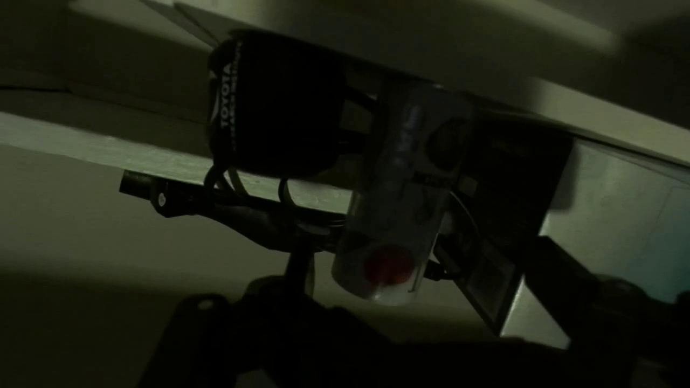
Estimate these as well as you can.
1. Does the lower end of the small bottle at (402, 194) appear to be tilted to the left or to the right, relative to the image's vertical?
Left.
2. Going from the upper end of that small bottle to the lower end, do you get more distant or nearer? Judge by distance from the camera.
More distant.
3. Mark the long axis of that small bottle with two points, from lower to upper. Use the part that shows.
(370, 300) and (436, 86)
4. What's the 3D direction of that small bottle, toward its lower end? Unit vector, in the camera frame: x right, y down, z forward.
(-0.26, 0.95, 0.18)
